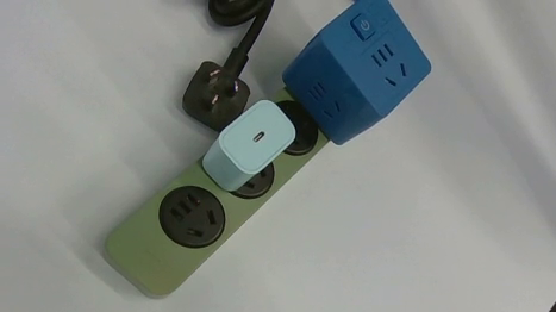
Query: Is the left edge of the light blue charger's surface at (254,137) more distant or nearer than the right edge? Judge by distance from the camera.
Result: Nearer.
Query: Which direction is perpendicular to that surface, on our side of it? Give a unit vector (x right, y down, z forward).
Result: (0.33, -0.26, -0.91)
